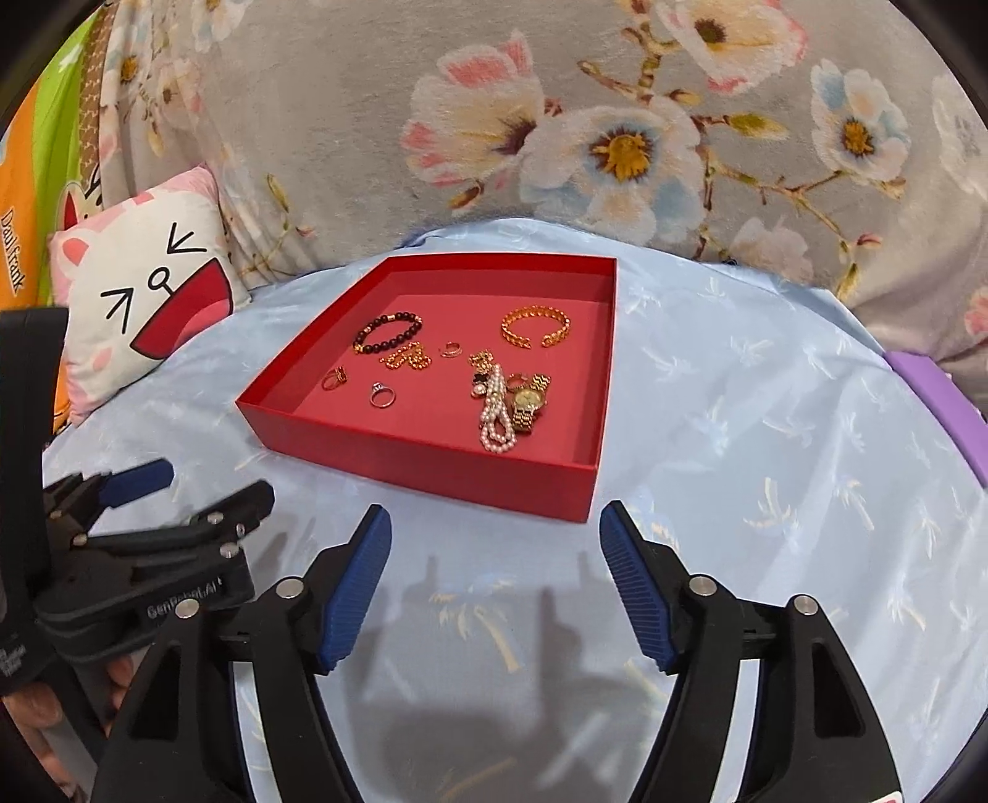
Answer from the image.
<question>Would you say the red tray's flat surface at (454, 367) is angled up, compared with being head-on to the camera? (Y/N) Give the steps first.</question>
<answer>Normal (right, down, forward): [-0.11, -0.72, -0.68]
Result: Y</answer>
